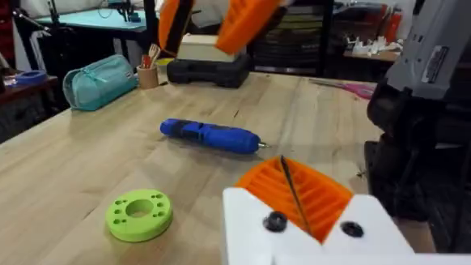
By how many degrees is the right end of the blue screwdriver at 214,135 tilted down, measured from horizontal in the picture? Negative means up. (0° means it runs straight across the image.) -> 13
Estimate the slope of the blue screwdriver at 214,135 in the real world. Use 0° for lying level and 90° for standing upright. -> 0 degrees
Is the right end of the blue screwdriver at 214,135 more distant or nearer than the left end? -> nearer
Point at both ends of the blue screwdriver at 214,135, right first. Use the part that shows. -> 267,148 and 160,123
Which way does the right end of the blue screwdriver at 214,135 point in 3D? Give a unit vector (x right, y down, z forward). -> (0.92, 0.20, -0.33)
